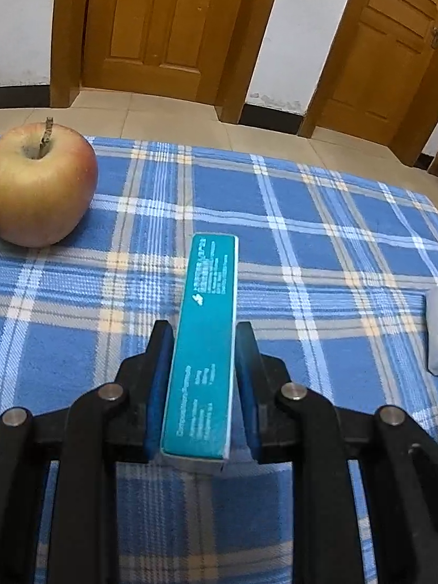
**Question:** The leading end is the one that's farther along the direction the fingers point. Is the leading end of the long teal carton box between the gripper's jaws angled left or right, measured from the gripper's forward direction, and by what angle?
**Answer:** Right by 6 deg.

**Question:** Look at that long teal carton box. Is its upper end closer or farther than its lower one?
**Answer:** Farther.

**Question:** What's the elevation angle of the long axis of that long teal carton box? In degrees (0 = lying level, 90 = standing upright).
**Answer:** 0 deg.

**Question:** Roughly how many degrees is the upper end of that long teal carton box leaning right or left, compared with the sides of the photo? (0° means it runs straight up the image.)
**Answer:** Right by 6 deg.

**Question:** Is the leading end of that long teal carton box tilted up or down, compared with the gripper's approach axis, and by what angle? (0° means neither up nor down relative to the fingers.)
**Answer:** Up by 30 deg.

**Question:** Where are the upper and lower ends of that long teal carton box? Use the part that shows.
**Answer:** (217, 233) and (194, 461)

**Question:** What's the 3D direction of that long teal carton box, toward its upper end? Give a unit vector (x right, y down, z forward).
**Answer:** [0.06, -0.80, 0.60]

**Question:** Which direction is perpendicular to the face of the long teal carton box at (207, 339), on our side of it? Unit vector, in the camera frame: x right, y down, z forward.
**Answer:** [0.06, -0.60, -0.80]

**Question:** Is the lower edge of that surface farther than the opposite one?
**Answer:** Nope.

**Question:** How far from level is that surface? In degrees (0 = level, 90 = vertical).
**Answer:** 10 deg.

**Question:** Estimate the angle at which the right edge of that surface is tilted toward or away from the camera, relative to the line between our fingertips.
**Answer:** Away by 1 deg.

